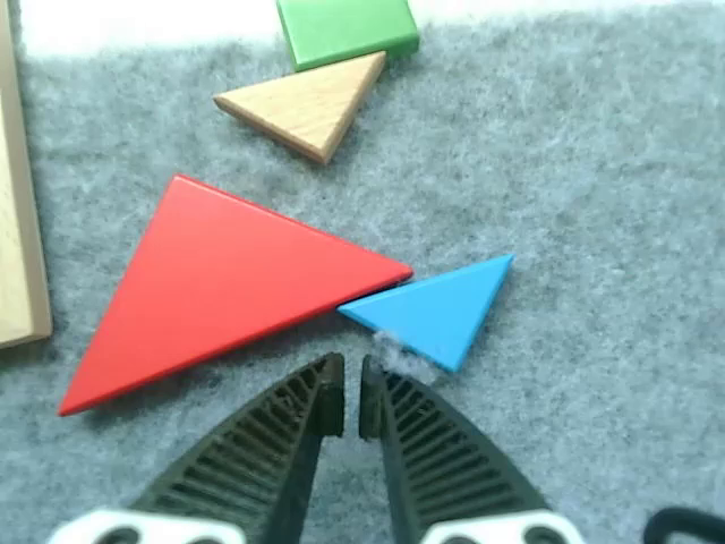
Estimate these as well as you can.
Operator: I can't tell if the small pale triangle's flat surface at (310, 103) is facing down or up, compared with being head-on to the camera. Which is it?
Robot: Up
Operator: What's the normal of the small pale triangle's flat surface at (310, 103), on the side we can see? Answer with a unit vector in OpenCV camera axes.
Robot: x=-0.02, y=-0.16, z=-0.99
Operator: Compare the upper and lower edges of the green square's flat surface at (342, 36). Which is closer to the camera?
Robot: Lower
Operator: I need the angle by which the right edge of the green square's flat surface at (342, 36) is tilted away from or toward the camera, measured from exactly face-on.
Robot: 4 deg toward
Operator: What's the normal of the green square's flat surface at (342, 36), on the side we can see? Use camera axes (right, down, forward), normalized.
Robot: x=-0.03, y=-0.14, z=-0.99
